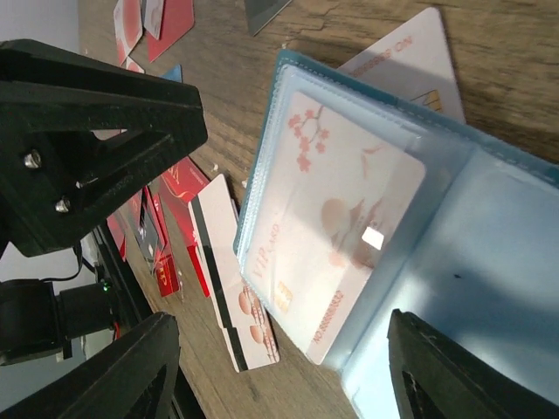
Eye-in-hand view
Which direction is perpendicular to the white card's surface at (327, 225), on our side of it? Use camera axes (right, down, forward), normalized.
(-0.77, 0.15, -0.62)
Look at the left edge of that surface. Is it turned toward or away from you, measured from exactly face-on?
away from me
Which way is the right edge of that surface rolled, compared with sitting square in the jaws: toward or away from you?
toward me
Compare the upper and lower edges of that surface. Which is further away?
the lower edge
